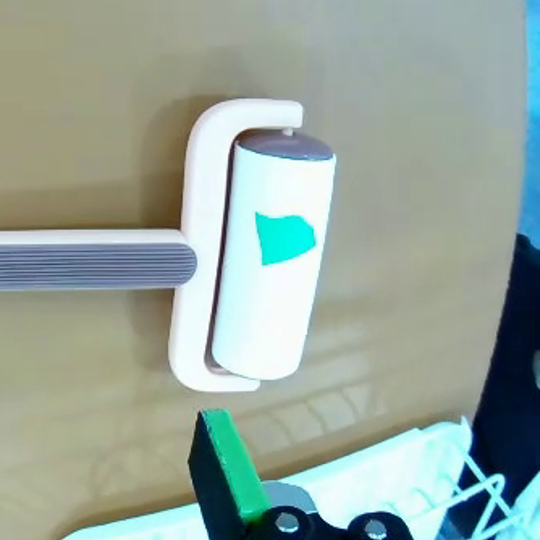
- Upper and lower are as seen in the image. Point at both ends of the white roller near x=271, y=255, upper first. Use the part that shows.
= x=284, y=132 and x=250, y=377
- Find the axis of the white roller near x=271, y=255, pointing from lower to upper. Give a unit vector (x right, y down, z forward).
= (0.14, -0.92, -0.37)
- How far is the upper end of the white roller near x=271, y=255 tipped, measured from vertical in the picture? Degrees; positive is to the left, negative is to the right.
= -8
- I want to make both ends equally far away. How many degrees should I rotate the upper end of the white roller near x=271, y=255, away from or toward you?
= Turn it away from me by 21°.
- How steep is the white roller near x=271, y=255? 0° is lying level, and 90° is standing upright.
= 1°.
